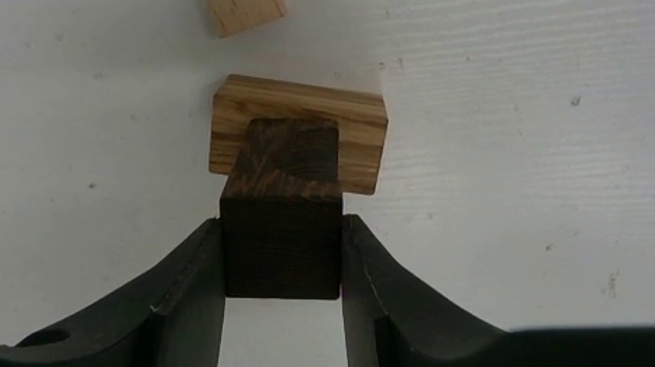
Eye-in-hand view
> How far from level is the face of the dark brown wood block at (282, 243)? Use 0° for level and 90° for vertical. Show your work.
Normal (right, down, forward): x=0.06, y=0.37, z=-0.93
Up: x=-0.02, y=0.42, z=-0.91
Result: 6°.
